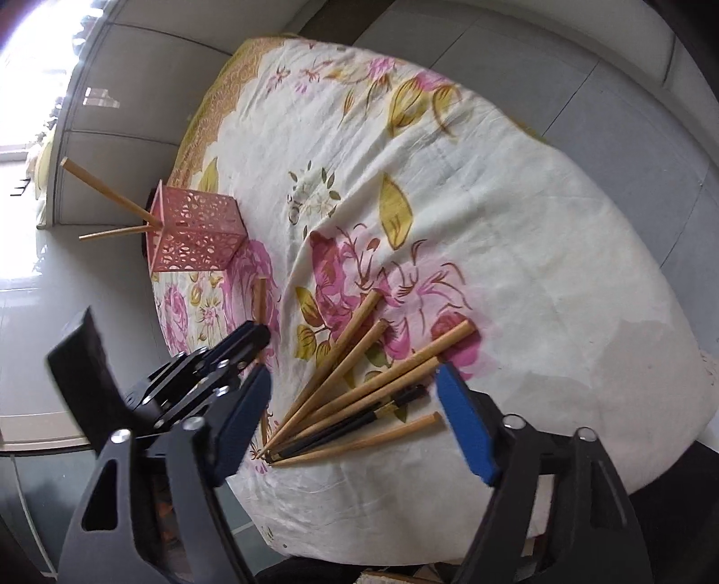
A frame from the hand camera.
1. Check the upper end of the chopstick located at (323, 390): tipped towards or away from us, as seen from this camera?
Towards us
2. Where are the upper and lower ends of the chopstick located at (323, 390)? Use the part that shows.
(385, 320) and (259, 456)
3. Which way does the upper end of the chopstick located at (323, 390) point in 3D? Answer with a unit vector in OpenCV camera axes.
x=0.56, y=-0.73, z=-0.40
